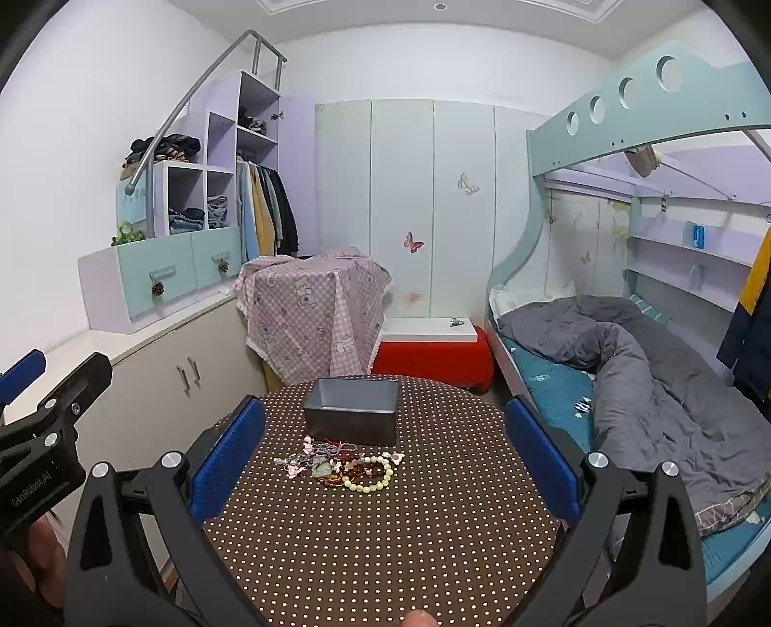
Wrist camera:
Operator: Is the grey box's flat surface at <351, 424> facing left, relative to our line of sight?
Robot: Yes.
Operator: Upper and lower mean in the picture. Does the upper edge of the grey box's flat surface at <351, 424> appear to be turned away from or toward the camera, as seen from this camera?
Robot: Toward.
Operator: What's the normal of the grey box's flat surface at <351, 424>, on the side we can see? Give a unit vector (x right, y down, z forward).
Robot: x=-0.09, y=0.29, z=-0.95
